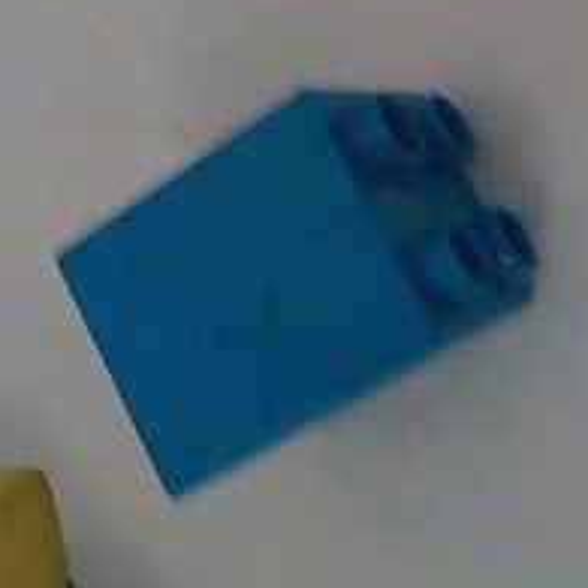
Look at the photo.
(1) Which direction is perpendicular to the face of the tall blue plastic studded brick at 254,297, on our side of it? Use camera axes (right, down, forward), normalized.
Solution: (-0.48, 0.15, -0.87)
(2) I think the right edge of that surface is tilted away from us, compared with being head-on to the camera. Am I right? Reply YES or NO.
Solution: NO
